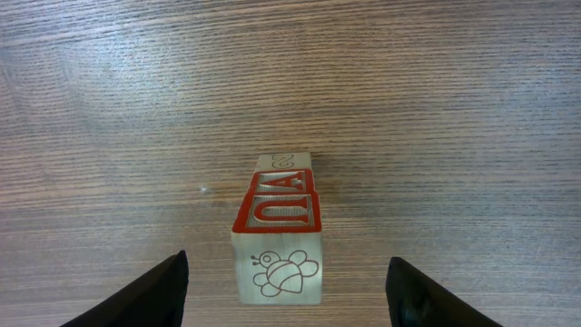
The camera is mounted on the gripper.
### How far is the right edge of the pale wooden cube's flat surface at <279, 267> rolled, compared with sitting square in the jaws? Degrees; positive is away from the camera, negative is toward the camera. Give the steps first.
Normal (right, down, forward): [-0.03, 0.36, -0.93]
Line between the fingertips: [1.00, 0.01, 0.00]
Result: -2

